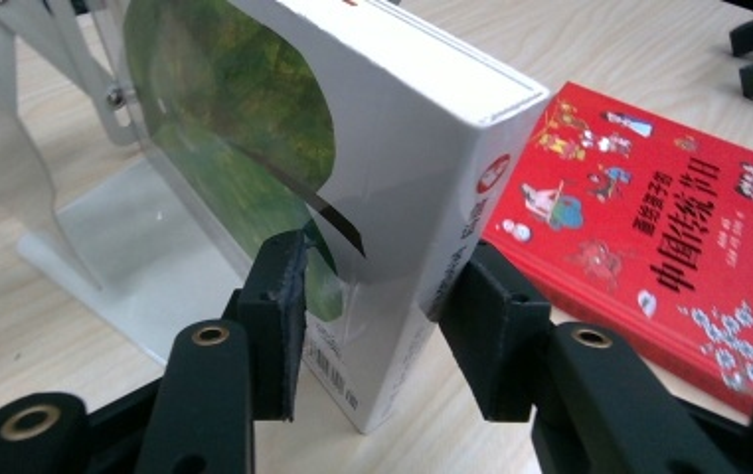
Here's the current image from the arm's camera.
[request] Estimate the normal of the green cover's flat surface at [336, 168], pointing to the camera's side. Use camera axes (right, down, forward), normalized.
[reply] (-0.70, 0.41, -0.58)
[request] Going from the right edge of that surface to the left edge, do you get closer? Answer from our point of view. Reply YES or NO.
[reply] NO
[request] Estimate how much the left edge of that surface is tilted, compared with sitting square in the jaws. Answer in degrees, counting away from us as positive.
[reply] 49
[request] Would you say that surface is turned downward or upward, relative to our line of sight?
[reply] downward
